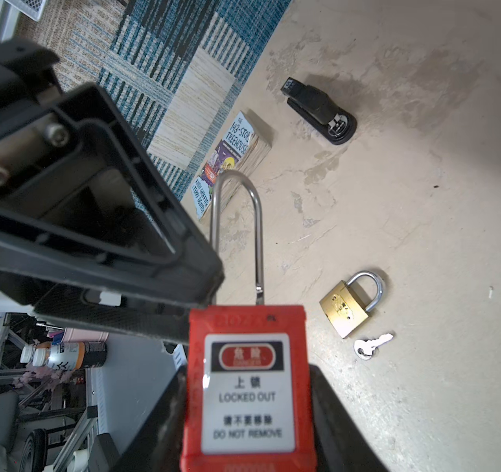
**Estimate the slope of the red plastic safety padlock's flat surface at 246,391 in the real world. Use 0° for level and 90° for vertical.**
46°

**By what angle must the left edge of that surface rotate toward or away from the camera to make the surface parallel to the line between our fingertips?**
turn it away from the camera by 1°

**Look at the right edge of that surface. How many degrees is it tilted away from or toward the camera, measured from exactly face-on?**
away by 1°

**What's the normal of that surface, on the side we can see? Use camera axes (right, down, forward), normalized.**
[0.03, -0.31, -0.95]

